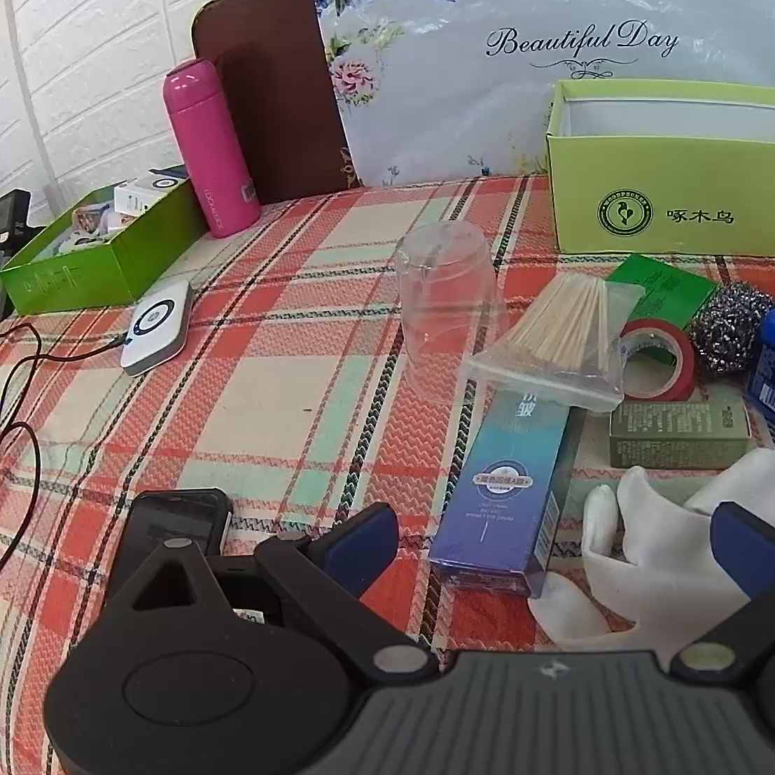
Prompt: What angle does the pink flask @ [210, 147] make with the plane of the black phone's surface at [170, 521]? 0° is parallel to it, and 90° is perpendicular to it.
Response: 89°

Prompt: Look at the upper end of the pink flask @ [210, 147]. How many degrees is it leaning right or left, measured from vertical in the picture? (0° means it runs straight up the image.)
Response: Left by 18°

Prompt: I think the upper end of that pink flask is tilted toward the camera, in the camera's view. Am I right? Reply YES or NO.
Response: YES

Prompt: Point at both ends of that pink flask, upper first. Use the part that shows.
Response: [186, 62] and [239, 232]

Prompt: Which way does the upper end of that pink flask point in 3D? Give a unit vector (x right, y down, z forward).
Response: (-0.27, -0.69, -0.67)

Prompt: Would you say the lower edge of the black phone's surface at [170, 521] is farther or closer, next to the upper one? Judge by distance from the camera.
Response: Closer

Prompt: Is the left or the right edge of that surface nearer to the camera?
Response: Right

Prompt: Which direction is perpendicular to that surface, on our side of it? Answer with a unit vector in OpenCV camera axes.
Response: (-0.25, -0.70, -0.66)

